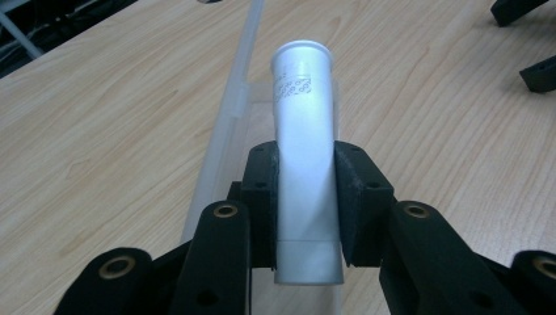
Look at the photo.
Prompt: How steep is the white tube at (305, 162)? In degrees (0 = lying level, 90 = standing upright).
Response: 13 deg

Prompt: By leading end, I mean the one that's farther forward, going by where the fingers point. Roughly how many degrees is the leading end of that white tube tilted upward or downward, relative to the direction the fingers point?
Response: 52 deg up

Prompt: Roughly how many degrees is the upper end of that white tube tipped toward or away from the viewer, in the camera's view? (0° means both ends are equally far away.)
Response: 23 deg away

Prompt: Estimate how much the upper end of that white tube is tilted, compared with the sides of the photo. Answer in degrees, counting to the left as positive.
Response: 1

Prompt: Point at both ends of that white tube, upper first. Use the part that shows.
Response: (302, 41) and (308, 284)

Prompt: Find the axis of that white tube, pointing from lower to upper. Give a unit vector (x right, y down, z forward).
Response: x=0.01, y=-0.94, z=0.35

